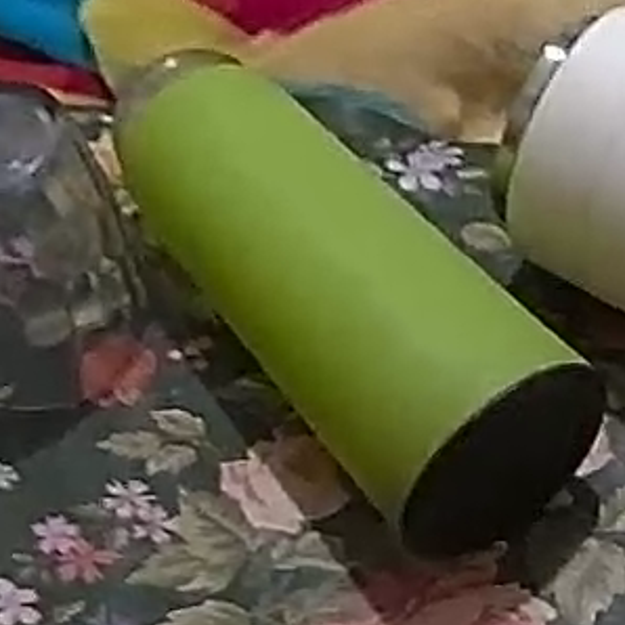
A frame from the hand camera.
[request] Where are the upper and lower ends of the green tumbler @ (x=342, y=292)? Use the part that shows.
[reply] (x=150, y=65) and (x=537, y=514)
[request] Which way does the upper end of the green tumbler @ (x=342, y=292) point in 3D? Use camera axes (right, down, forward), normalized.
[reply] [-0.52, -0.63, 0.58]
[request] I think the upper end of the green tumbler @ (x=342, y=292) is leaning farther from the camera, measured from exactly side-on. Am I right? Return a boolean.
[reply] True
